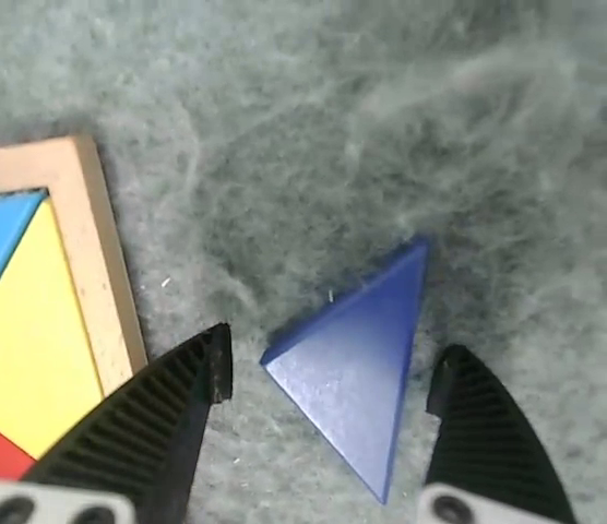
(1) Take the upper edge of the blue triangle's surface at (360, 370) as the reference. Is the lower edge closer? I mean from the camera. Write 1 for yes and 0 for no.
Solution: 0
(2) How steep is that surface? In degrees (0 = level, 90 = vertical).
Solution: 4 deg
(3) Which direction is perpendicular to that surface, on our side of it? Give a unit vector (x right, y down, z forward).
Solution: (-0.15, 0.28, -0.95)
